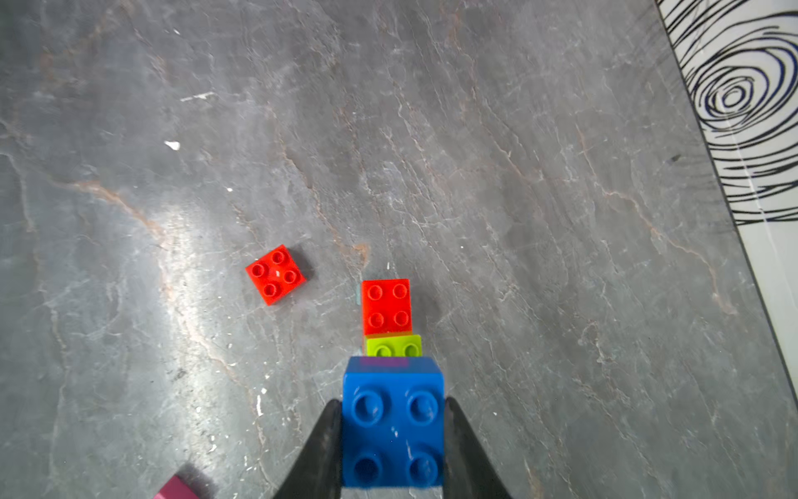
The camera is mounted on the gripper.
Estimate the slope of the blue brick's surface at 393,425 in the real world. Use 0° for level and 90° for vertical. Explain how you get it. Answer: Normal (right, down, forward): [0.07, -0.18, -0.98]
Up: [0.20, -0.16, -0.97]
Result: 8°
